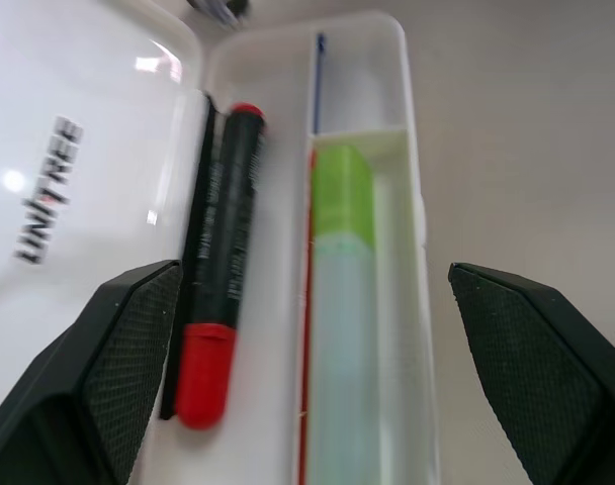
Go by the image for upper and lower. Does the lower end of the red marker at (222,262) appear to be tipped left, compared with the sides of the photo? Yes
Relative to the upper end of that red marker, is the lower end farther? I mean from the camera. No
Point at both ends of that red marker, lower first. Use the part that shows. (196,429) and (247,104)
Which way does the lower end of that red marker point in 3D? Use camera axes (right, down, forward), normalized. [-0.08, 0.94, -0.33]
